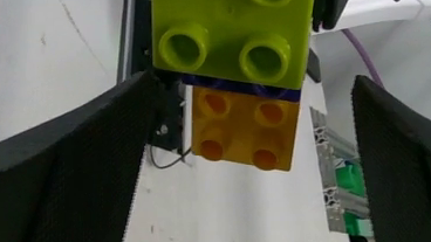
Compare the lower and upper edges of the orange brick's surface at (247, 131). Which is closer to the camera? Upper
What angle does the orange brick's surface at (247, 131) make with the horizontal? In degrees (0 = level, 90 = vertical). 86°
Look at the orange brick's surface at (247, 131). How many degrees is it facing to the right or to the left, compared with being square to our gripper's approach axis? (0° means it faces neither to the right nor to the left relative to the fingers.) 6° left
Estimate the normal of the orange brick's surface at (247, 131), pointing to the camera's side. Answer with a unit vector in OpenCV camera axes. [-0.20, 0.65, -0.73]
